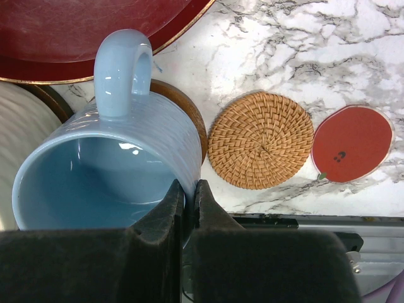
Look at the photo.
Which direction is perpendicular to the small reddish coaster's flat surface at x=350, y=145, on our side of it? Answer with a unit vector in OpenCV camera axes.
x=0.06, y=0.47, z=-0.88
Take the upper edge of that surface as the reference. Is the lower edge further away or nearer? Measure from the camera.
Further away
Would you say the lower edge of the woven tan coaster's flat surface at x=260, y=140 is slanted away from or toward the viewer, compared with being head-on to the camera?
Away
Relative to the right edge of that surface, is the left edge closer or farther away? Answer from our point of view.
Closer
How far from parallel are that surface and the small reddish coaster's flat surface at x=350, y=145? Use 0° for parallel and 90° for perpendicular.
0 degrees
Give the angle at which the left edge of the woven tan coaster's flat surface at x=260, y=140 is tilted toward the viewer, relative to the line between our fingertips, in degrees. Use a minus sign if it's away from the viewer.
5
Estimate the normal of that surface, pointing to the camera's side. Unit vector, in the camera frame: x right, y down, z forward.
x=0.07, y=0.47, z=-0.88
